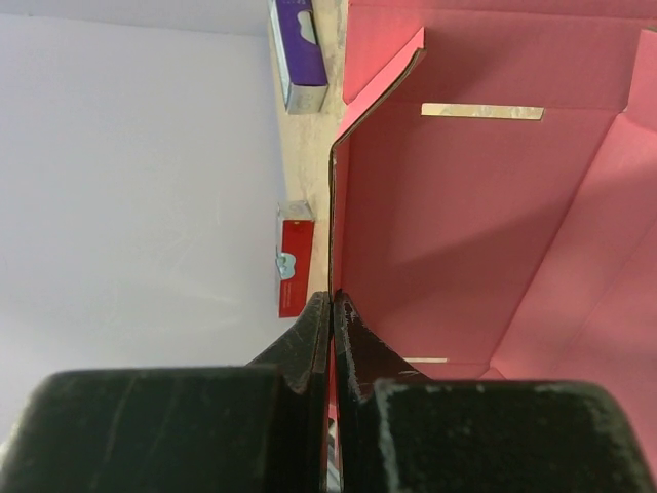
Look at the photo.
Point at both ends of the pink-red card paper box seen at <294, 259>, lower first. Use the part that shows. <291, 317> and <297, 201>
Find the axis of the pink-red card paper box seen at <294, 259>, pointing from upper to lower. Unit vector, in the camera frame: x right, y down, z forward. [-0.09, 0.80, 0.59]
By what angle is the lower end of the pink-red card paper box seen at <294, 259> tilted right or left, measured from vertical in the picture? 3 degrees left
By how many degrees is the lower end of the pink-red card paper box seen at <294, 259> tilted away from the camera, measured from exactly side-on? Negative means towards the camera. 39
